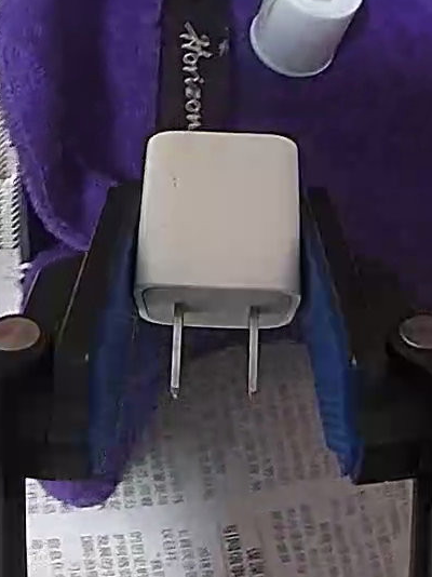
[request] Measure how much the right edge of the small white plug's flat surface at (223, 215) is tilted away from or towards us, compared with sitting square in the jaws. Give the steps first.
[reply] Normal (right, down, forward): x=0.03, y=-0.25, z=-0.97
Line between the fingertips: x=1.00, y=0.00, z=0.02
Result: away by 1 deg
